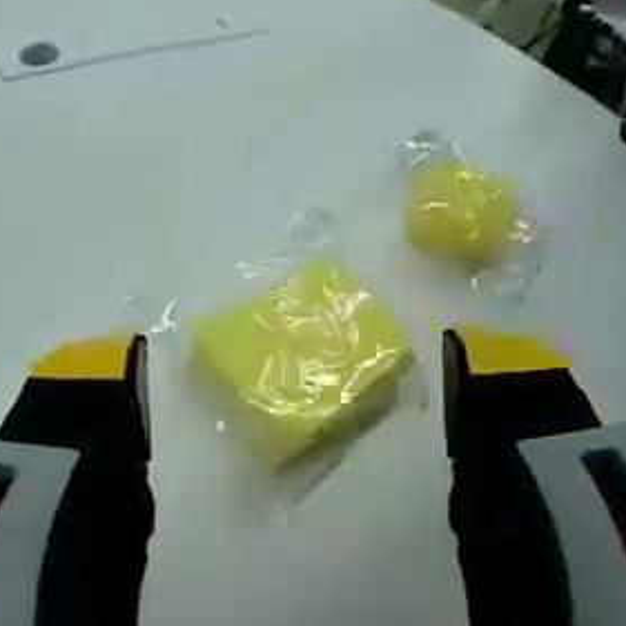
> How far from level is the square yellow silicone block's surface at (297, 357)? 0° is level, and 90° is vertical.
1 deg
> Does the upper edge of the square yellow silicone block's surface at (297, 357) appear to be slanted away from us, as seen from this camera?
Yes
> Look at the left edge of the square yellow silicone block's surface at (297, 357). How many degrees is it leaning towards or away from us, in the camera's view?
Towards by 14 deg
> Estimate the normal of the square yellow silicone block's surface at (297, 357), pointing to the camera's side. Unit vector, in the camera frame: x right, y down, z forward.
x=0.24, y=-0.52, z=-0.82
